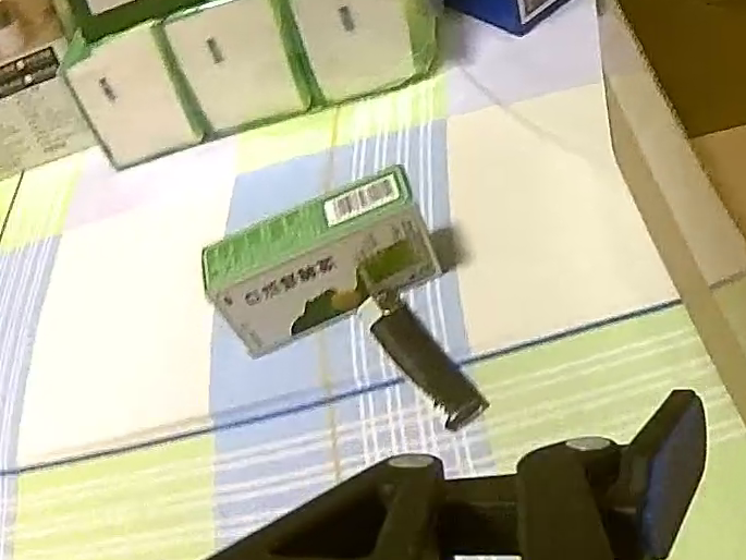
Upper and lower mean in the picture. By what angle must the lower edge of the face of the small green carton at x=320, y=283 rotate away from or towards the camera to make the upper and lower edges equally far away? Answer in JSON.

{"turn": "towards", "degrees": 44}

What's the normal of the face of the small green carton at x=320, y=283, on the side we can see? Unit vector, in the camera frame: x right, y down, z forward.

[0.23, 0.68, -0.70]

